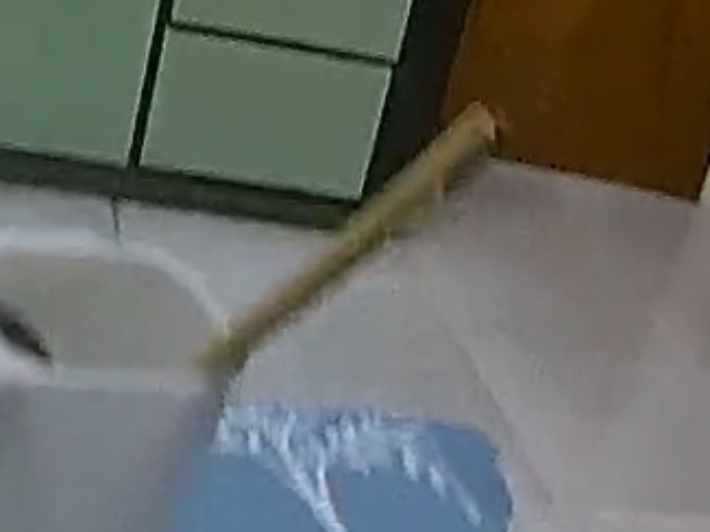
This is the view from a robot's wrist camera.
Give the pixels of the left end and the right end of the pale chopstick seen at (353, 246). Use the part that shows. (205, 372) and (497, 116)
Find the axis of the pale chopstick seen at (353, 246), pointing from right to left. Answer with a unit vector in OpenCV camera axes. (-0.69, 0.58, 0.43)
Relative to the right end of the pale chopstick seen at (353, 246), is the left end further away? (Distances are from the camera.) yes
